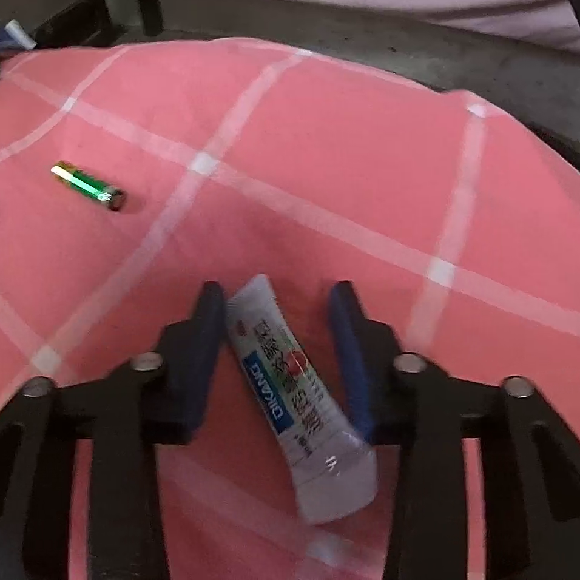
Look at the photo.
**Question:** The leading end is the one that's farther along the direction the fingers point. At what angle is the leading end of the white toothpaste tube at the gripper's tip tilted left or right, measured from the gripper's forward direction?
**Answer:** 26° left

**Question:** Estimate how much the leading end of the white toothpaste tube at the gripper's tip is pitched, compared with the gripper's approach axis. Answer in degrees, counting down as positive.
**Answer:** -25

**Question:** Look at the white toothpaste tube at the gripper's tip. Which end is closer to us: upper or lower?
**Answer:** lower

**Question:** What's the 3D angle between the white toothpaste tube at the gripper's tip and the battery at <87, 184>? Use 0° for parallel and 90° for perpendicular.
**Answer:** 39°

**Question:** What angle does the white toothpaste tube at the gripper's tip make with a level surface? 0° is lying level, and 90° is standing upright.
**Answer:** 10°

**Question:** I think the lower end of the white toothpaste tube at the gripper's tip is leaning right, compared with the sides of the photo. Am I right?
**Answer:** yes

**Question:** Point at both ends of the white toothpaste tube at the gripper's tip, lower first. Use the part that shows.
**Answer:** <354, 513> and <235, 284>

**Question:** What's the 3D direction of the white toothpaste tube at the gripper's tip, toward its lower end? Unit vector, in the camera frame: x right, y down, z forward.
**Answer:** x=0.43, y=0.75, z=-0.51

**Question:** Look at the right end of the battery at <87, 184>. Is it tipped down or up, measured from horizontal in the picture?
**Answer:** down

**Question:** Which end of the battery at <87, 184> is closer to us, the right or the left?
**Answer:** right

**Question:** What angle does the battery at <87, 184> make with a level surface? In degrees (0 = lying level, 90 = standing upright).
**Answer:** 0°

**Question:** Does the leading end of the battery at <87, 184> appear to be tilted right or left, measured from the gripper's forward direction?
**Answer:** left

